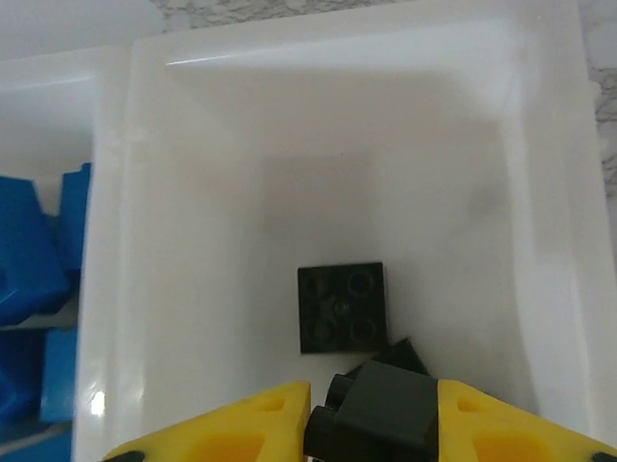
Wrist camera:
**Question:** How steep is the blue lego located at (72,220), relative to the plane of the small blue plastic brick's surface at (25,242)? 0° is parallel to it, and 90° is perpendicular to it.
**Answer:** 19°.

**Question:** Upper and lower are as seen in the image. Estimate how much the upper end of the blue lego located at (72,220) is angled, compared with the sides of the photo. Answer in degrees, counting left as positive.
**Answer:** -4

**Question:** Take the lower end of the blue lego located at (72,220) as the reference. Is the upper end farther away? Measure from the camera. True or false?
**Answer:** True.

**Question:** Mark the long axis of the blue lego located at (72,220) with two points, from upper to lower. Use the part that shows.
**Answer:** (76,162) and (68,279)

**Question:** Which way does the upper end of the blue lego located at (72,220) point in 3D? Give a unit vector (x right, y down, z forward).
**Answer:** [-0.05, -0.97, 0.25]

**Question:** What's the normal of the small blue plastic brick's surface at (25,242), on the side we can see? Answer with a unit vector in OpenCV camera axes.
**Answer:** [0.73, -0.49, -0.47]

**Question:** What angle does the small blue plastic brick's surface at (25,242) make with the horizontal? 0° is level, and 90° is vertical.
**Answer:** 69°.

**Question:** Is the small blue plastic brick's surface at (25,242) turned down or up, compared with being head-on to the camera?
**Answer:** Up.

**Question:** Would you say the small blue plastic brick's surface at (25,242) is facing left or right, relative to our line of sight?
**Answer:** Right.

